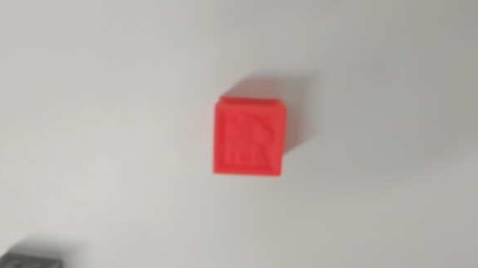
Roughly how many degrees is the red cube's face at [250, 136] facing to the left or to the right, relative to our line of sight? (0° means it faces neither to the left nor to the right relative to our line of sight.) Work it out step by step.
Normal (right, down, forward): x=0.01, y=0.13, z=-0.99
Result: Right by 2 degrees.
